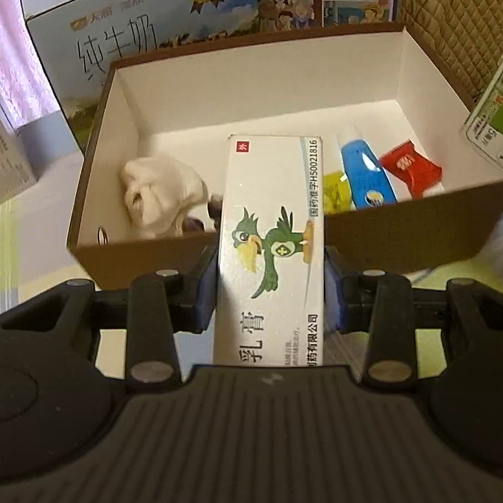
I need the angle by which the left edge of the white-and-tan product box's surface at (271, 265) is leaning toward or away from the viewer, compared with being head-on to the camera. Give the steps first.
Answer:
Normal (right, down, forward): [-0.05, -0.20, -0.98]
Result: 0°
